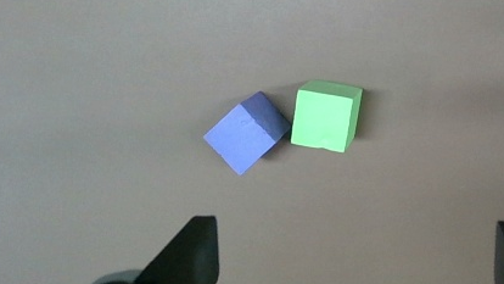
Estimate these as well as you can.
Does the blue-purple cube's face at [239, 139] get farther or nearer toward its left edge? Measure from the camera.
farther
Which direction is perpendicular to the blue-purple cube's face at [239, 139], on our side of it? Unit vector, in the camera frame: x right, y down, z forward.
(-0.35, 0.30, -0.89)
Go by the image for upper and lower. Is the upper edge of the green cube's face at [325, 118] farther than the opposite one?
no
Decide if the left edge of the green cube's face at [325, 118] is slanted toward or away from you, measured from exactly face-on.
away
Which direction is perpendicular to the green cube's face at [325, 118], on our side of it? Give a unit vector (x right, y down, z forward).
(-0.34, 0.31, -0.89)
